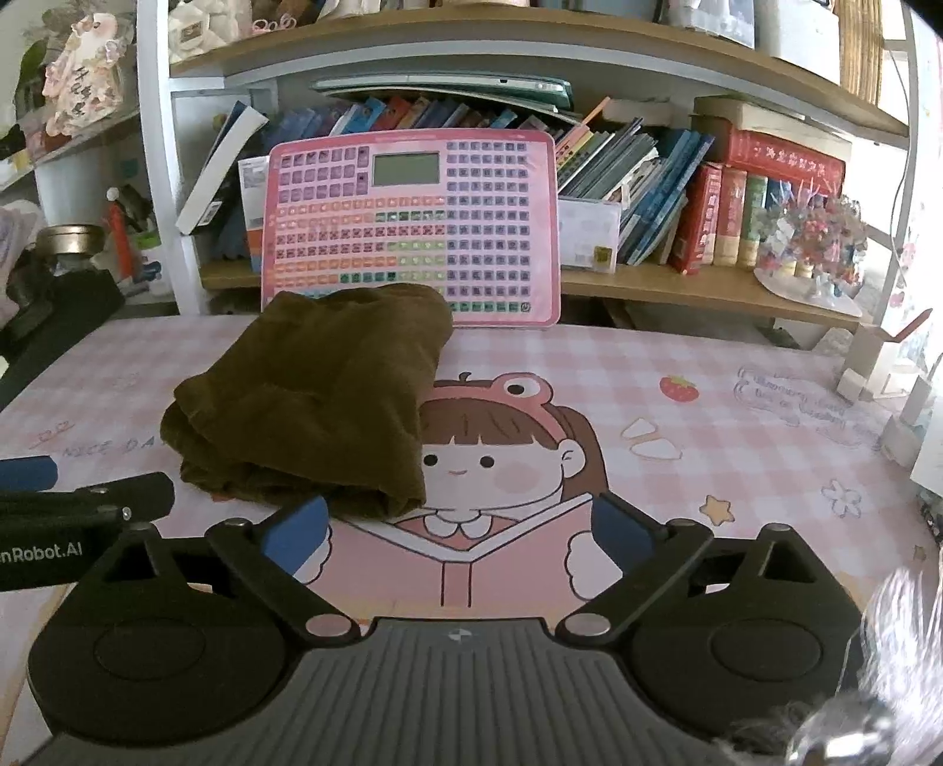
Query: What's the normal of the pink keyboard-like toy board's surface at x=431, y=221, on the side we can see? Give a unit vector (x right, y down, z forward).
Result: x=0.02, y=0.12, z=-0.99
